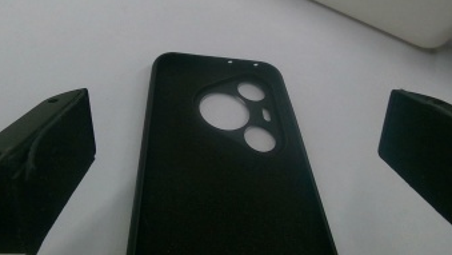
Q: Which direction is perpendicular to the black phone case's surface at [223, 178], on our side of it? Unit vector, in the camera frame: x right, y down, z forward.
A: (0.23, -0.60, -0.76)
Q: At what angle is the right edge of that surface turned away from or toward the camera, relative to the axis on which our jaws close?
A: 10 deg away from the camera
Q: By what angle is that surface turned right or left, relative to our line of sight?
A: 15 deg right
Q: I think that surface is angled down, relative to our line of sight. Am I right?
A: no
